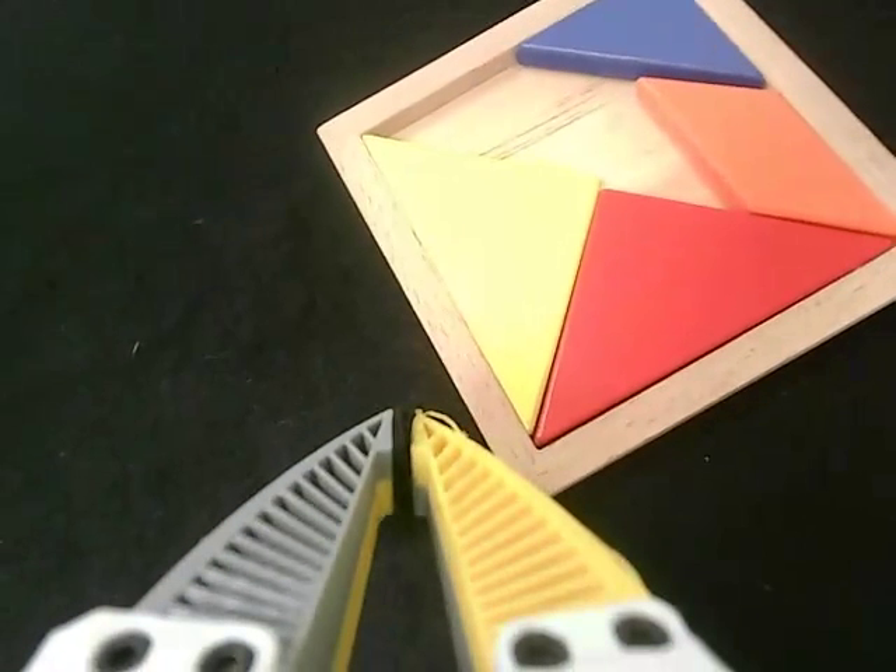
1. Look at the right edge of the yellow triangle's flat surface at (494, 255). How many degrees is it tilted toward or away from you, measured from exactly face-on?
4 deg toward
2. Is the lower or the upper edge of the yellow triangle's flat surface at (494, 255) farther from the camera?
upper
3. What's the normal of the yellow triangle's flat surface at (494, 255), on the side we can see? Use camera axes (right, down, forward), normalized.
x=-0.13, y=-0.28, z=-0.95
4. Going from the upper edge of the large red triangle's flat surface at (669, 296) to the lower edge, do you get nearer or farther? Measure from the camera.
nearer
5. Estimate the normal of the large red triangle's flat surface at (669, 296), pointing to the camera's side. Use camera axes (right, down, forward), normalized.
x=-0.14, y=-0.27, z=-0.95
